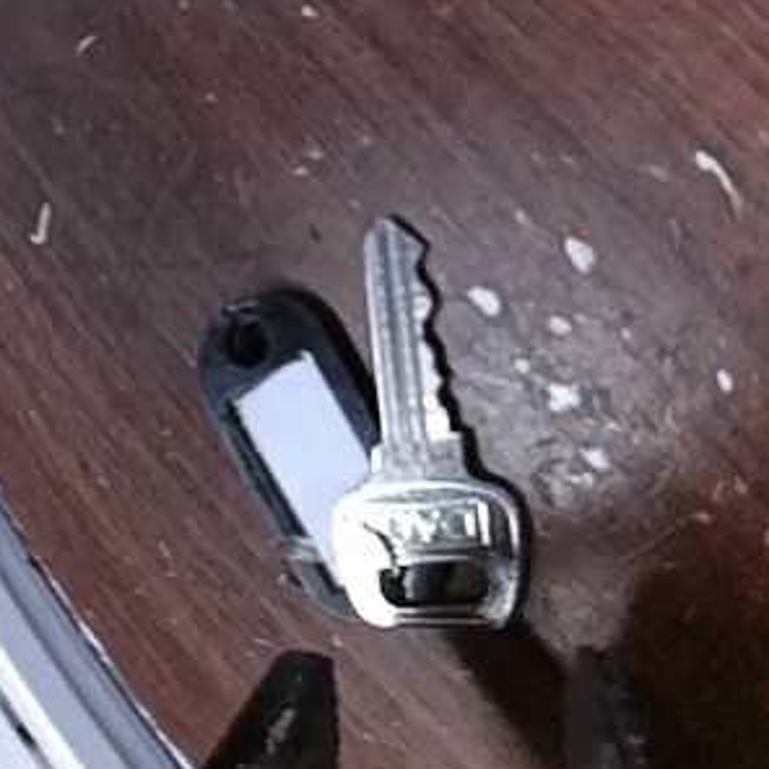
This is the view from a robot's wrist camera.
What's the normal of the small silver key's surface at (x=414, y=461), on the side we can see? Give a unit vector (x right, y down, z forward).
x=-0.36, y=0.05, z=-0.93
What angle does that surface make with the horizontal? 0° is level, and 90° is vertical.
12°
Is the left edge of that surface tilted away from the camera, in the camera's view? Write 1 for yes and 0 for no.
1
